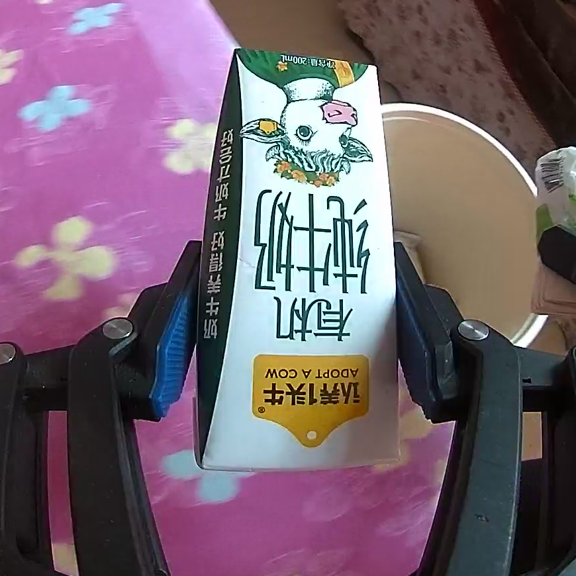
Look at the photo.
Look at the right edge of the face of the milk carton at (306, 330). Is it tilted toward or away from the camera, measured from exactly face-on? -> away from the camera
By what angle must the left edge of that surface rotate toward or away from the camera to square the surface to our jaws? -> turn it away from the camera by 8 degrees
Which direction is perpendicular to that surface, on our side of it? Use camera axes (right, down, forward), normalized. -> (0.14, -0.11, -0.98)
